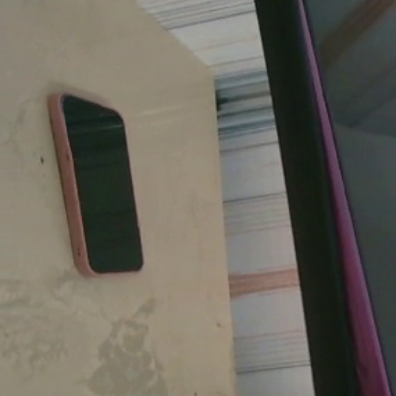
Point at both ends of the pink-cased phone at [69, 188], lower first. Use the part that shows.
[83, 277] and [54, 93]
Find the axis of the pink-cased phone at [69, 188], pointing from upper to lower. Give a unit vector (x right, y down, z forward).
(0.10, 0.98, -0.14)
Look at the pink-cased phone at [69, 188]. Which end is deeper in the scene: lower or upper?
Upper
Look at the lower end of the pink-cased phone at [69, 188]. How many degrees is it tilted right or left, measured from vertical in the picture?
9° right
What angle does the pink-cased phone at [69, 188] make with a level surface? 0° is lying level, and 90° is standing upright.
0°
